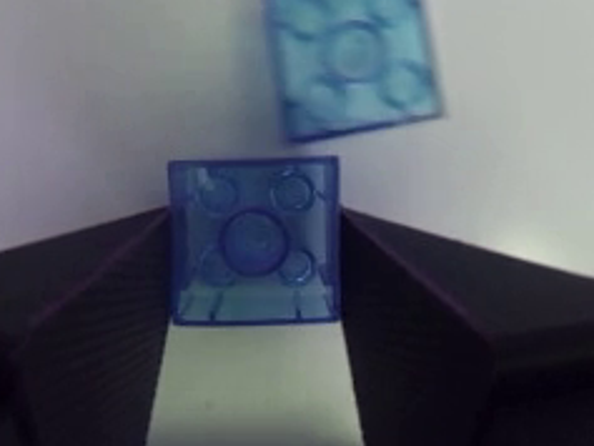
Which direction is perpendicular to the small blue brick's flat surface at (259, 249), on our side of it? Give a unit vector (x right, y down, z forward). x=0.02, y=0.12, z=-0.99
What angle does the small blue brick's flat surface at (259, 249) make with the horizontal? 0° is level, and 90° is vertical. 1 degree
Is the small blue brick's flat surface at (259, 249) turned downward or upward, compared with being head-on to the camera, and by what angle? downward by 10 degrees
